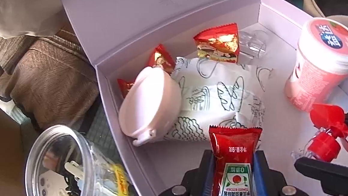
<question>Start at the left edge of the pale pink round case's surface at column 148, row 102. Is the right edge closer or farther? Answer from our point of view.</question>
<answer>Closer.</answer>
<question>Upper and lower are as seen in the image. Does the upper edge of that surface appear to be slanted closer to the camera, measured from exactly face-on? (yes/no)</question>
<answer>No.</answer>
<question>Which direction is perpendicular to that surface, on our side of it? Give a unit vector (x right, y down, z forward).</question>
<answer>[-0.72, -0.37, -0.59]</answer>
